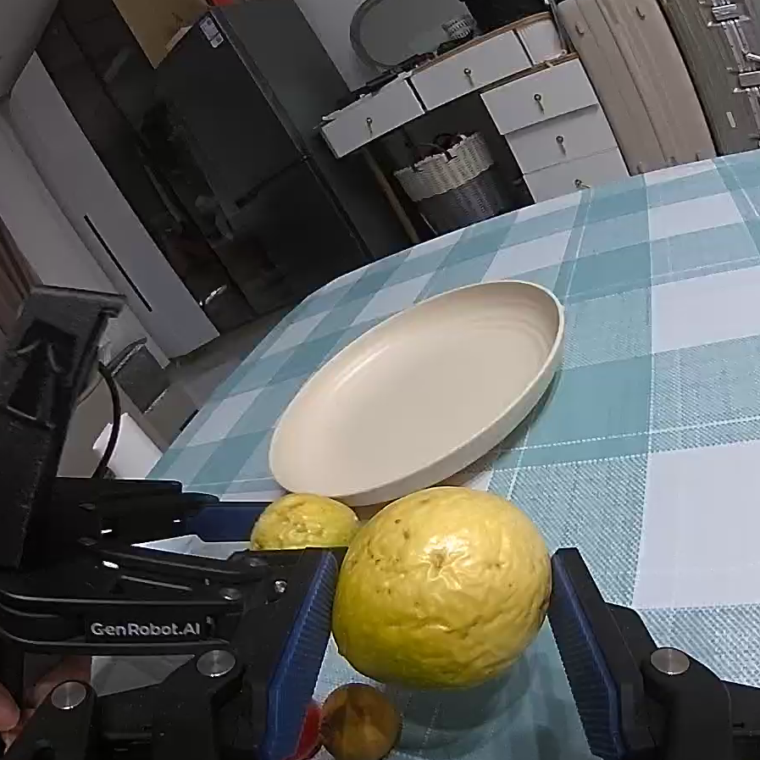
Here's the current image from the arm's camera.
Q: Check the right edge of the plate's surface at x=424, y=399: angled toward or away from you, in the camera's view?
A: Toward.
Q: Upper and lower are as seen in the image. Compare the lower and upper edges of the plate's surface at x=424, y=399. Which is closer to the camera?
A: Lower.
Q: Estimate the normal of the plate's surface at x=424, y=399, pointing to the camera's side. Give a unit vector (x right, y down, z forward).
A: x=-0.51, y=-0.74, z=-0.43
